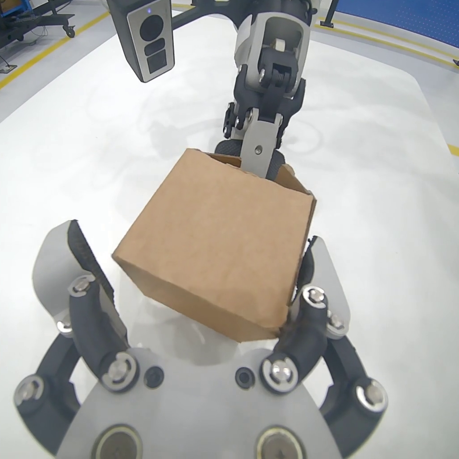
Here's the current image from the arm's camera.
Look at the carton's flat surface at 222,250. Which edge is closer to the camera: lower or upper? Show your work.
Normal (right, down, forward): (0.26, -0.47, -0.84)
Result: Lower
